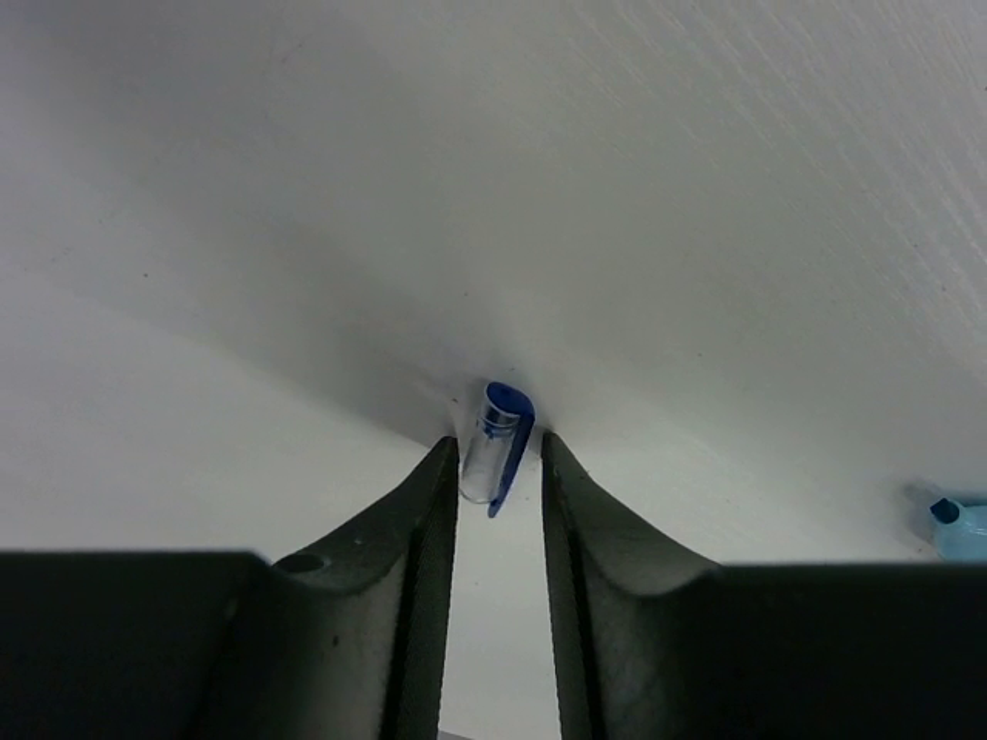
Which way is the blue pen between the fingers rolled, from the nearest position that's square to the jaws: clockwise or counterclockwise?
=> CW.
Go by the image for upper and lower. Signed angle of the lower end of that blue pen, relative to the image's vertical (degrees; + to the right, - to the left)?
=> -20
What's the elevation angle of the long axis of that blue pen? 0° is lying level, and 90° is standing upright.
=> 0 degrees.
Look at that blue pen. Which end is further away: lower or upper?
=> Lower.
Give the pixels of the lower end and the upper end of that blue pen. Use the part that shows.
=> 473,511 and 518,388
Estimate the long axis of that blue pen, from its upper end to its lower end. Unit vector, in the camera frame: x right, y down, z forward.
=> x=-0.21, y=0.69, z=0.69
